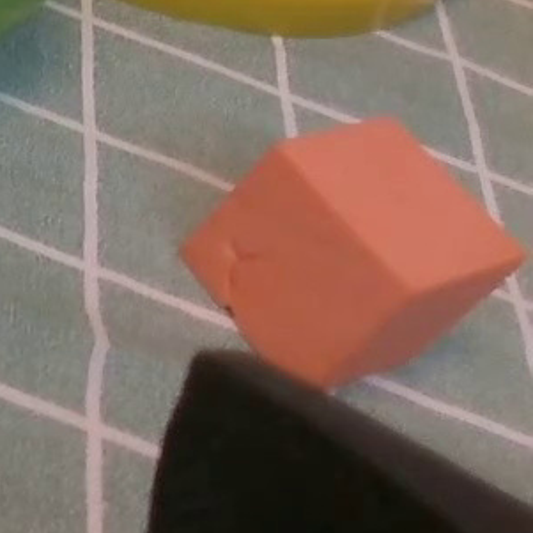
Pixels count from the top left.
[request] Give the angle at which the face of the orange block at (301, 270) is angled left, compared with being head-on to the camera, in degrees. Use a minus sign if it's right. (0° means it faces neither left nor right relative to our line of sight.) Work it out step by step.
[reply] Normal (right, down, forward): [-0.58, 0.22, -0.78]
Result: 36
